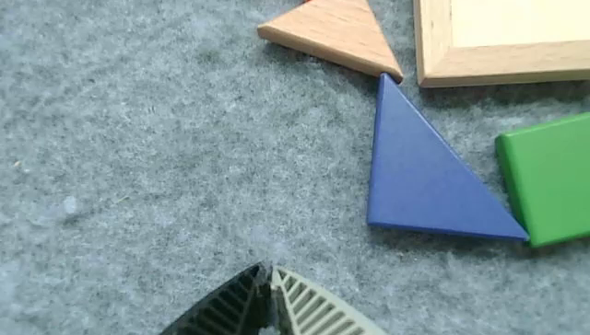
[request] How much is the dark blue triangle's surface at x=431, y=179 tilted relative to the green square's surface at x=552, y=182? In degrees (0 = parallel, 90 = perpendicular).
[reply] 3 degrees
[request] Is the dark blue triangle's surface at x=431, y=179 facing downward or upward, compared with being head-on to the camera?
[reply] up
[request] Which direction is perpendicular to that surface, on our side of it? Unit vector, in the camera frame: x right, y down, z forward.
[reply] x=-0.07, y=-0.20, z=-0.98
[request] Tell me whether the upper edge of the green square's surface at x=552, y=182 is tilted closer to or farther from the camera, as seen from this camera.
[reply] farther
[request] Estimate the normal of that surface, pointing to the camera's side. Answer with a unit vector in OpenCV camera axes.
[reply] x=-0.12, y=-0.17, z=-0.98
